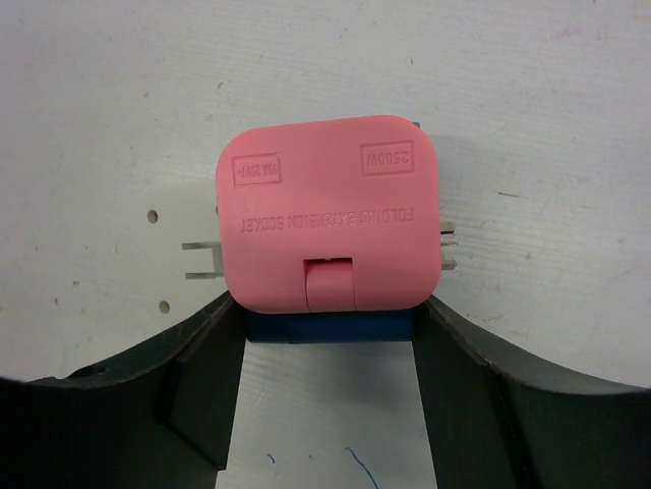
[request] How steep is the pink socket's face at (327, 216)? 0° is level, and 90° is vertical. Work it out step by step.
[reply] Normal (right, down, forward): x=-0.15, y=0.07, z=-0.99
Up: x=-0.18, y=-0.11, z=-0.98
Result: 11°
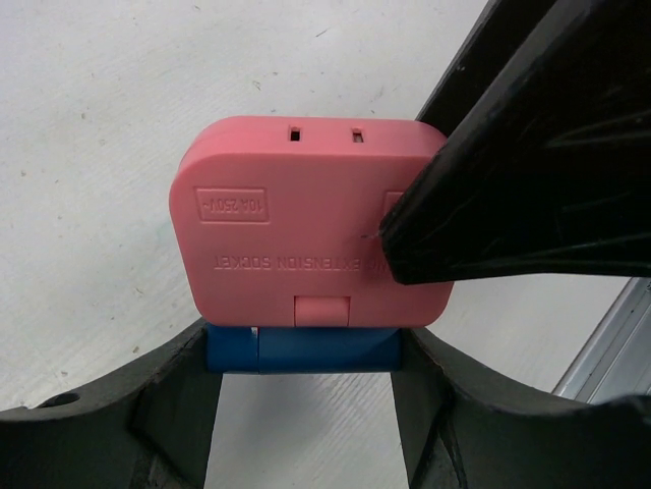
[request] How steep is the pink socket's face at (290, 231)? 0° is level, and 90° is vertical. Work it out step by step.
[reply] Normal (right, down, forward): x=0.02, y=0.61, z=-0.79
Up: x=0.21, y=-0.24, z=-0.95
Result: 53°
